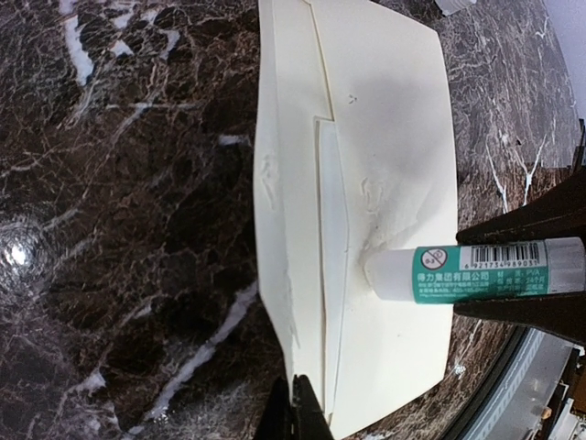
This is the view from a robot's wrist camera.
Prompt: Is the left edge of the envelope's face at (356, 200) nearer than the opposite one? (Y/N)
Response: Y

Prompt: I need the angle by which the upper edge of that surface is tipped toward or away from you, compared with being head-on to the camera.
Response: 0°

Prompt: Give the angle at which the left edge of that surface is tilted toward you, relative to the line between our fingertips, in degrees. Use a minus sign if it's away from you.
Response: 28

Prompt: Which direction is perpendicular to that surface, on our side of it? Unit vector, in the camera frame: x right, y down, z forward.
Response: (0.49, 0.05, -0.87)

